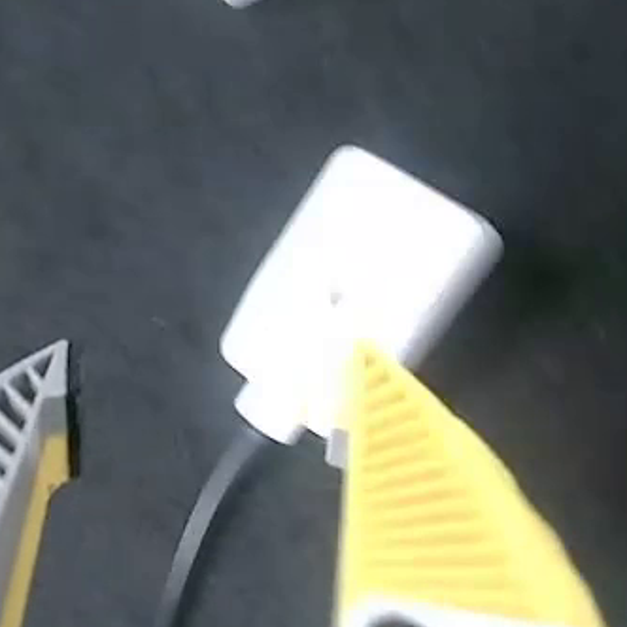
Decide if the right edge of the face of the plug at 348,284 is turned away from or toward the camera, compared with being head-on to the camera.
Toward
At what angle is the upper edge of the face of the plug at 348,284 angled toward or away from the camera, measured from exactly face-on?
5° away
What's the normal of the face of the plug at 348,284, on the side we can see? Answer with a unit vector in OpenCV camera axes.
x=-0.32, y=-0.05, z=-0.94
